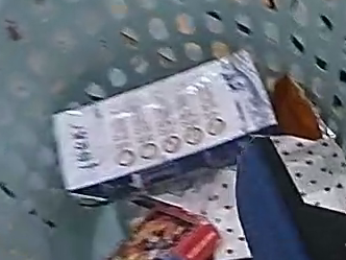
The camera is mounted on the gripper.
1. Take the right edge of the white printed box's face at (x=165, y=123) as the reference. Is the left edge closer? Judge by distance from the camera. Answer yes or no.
No.
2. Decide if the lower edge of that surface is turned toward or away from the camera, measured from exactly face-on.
Toward the camera.
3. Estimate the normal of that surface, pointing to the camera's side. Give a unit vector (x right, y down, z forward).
x=-0.19, y=-0.26, z=-0.95
